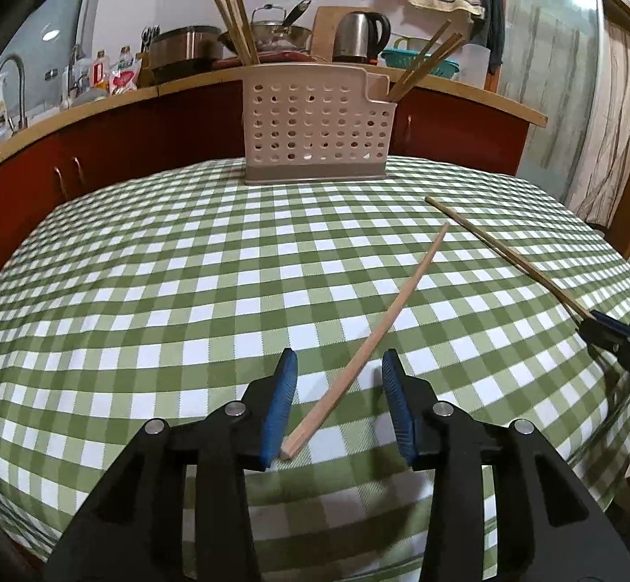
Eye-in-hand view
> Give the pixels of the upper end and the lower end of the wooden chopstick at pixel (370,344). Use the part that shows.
(449,223) and (283,458)
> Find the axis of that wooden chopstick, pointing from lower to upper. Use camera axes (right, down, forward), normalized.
x=0.59, y=-0.54, z=0.60
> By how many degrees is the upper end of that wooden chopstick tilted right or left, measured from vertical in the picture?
Right by 35°.
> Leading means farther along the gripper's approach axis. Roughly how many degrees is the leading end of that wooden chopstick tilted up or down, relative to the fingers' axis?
Up by 25°.
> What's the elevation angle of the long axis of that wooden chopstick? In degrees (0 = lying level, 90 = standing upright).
1°.
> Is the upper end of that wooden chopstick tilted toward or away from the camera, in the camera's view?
Away from the camera.
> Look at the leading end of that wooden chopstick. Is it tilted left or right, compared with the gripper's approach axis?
Right.
